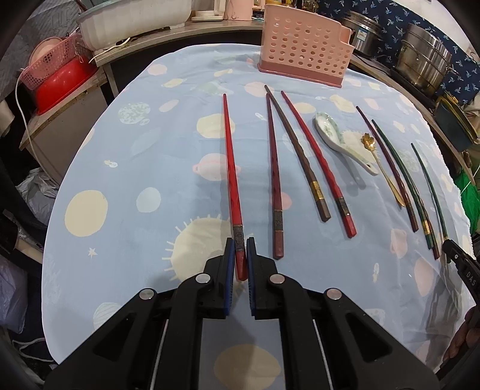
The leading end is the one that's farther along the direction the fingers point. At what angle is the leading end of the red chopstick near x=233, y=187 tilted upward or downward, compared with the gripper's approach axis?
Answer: 41 degrees up
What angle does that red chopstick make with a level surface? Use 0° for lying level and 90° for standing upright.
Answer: 4 degrees
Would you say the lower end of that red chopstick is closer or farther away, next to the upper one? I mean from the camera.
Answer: closer
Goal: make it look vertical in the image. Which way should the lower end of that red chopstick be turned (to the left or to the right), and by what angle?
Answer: turn it 6 degrees left
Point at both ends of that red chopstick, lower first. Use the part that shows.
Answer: x=243, y=280 and x=224, y=94
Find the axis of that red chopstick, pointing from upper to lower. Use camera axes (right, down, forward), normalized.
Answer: x=0.10, y=0.83, z=-0.55
